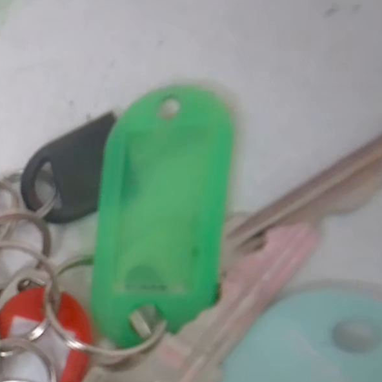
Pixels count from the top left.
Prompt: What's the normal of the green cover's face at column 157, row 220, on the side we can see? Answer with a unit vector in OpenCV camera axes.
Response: [0.10, -0.40, -0.91]

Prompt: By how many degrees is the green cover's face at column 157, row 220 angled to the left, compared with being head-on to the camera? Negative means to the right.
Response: -3

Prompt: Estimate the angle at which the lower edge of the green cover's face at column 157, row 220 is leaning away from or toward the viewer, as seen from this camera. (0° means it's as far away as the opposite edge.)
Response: Toward the viewer by 21°.

